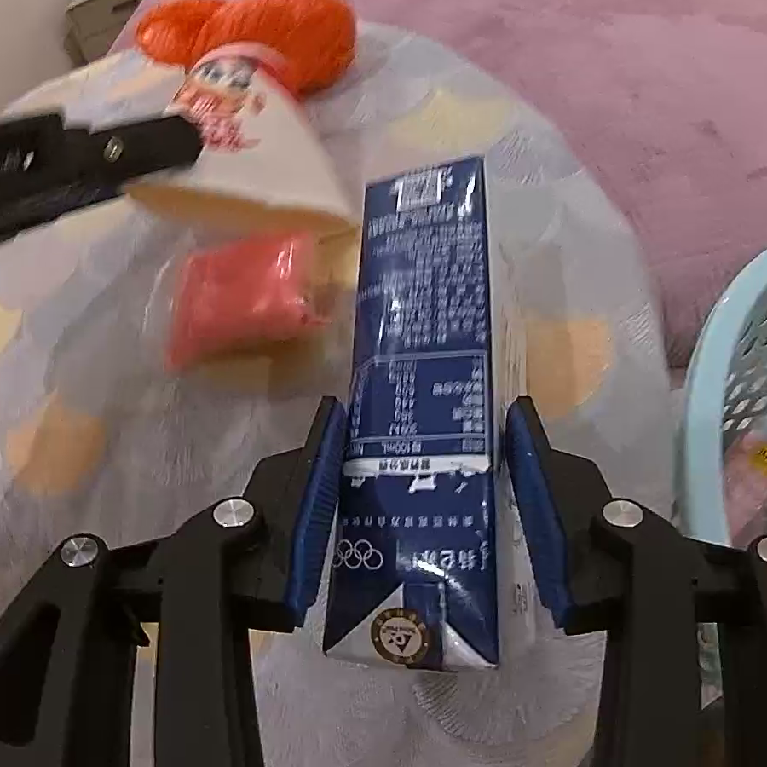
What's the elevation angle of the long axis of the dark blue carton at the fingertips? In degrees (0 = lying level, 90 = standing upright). 1 degree.
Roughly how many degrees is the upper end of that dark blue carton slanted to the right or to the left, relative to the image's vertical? Right by 2 degrees.
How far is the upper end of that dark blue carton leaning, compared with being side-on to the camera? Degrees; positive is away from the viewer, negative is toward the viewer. 25
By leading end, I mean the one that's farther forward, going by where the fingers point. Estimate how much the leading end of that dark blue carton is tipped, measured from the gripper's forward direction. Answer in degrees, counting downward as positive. -43
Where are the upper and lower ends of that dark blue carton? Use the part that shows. (430, 155) and (408, 670)
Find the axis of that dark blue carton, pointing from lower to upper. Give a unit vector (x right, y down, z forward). x=0.07, y=-0.92, z=0.38
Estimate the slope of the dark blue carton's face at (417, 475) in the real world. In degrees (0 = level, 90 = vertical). 13 degrees.
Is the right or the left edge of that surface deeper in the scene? Left.
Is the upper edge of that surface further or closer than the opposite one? Further.
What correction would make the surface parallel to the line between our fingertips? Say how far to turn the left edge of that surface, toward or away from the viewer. Turn it toward the viewer by 17 degrees.
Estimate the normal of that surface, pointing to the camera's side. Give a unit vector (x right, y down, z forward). x=-0.36, y=-0.38, z=-0.85
